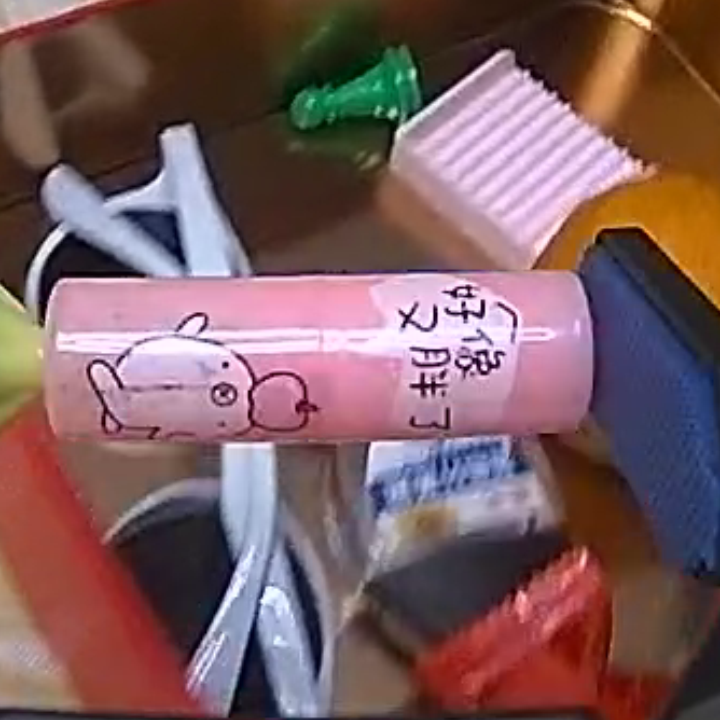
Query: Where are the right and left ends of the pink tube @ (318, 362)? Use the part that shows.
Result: (593, 353) and (43, 362)
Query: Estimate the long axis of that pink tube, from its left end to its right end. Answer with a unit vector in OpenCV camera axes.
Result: [1.00, -0.02, 0.01]
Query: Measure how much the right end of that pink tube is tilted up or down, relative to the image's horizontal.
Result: 1° up
